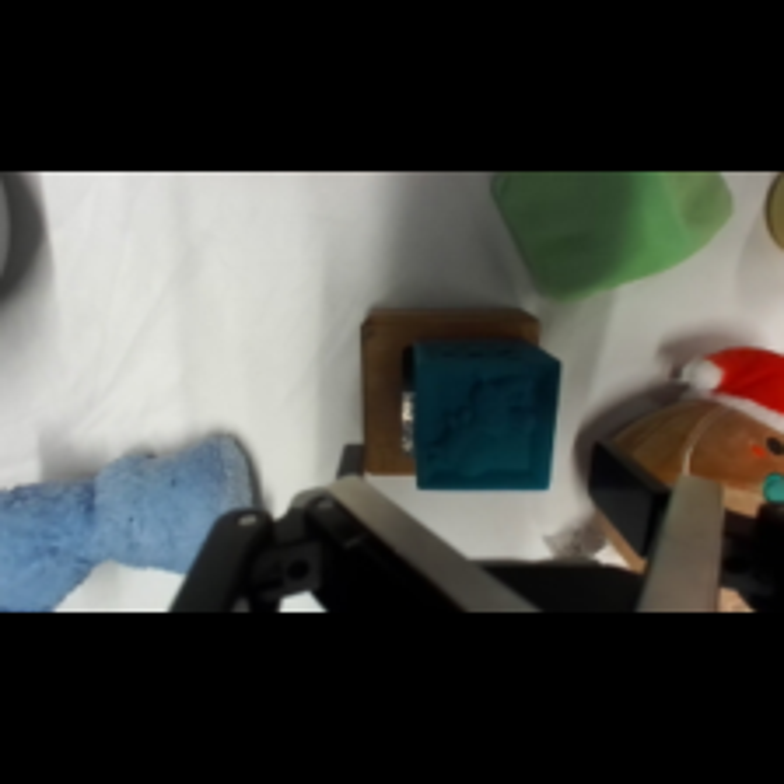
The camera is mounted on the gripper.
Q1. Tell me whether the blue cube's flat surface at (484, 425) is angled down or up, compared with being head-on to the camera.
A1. Down.

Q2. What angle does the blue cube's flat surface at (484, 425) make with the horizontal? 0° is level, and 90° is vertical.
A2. 3°.

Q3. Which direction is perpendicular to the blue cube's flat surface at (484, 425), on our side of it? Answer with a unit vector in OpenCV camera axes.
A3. (-0.08, 0.25, -0.97)

